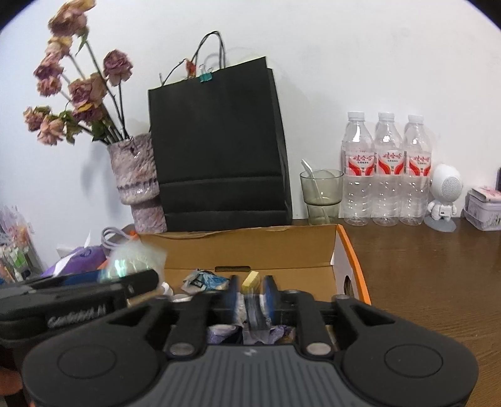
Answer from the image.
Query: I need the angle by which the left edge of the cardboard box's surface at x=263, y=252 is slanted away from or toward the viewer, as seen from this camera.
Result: away by 9 degrees
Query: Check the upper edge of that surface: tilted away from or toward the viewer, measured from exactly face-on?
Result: toward
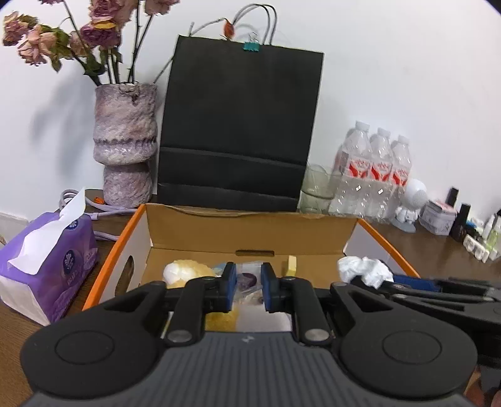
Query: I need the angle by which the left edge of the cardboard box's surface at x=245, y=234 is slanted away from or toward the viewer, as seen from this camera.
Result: toward by 7 degrees
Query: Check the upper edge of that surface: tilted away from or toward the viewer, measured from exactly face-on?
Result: toward
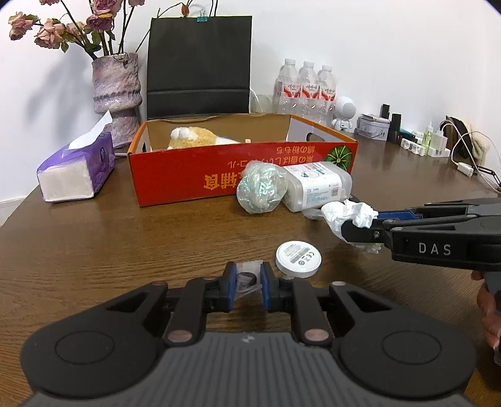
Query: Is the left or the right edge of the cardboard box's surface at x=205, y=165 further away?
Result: right
